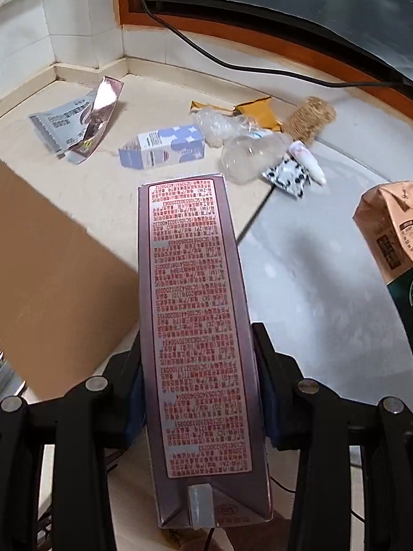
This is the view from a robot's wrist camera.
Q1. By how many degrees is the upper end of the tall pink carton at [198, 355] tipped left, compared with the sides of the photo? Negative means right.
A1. 7

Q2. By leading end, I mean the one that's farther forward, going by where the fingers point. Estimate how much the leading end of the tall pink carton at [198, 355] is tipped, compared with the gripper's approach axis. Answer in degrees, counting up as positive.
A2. 50

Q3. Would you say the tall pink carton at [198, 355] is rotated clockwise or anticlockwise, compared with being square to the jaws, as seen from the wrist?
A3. anticlockwise

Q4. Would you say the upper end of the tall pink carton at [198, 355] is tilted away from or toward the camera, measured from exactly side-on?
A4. away

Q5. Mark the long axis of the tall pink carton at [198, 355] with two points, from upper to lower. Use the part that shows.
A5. [179, 177] and [219, 529]

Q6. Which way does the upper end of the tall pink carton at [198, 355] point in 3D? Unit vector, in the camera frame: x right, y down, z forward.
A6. (-0.12, -0.92, 0.36)

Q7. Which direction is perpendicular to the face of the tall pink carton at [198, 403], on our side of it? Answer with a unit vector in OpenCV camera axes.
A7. (-0.04, -0.39, -0.92)

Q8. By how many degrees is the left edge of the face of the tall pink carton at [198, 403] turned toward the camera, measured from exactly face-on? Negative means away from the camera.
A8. -4

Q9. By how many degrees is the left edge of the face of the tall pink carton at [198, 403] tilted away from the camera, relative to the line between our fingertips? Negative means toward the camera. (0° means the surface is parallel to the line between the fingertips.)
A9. 5

